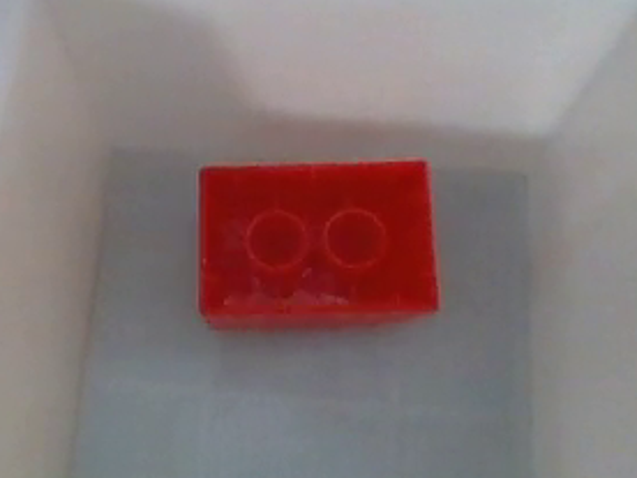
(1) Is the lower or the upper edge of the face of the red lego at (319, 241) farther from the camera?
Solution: upper
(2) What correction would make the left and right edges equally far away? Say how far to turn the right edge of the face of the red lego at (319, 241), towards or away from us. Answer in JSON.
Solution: {"turn": "away", "degrees": 1}
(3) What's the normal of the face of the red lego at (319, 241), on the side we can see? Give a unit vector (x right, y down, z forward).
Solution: [-0.01, -0.25, -0.97]
